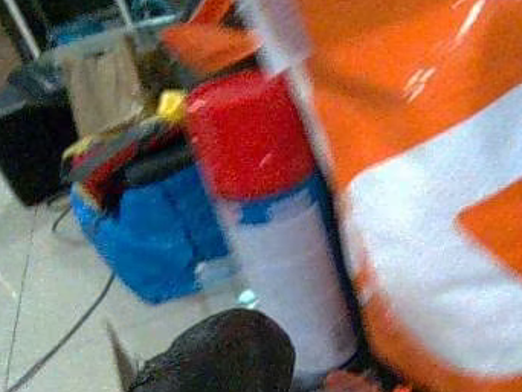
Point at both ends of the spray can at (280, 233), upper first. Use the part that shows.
(223, 78) and (333, 375)
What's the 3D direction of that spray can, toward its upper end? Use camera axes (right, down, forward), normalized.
(-0.30, -0.87, -0.40)
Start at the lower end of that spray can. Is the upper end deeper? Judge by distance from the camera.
no
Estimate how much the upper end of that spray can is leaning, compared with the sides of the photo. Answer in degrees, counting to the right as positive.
-20
